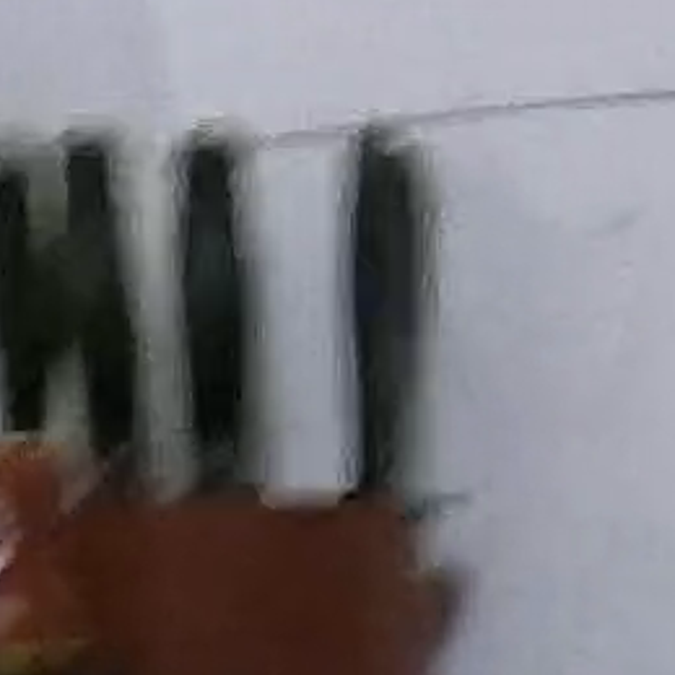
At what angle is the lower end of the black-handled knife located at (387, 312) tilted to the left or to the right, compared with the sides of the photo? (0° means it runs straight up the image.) left by 1 degree
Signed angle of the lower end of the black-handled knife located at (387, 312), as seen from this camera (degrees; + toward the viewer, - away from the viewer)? 7
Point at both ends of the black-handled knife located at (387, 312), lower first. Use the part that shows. (383, 498) and (388, 128)
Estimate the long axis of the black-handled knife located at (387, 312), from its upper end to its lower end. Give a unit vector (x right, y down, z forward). [-0.04, 0.99, -0.10]
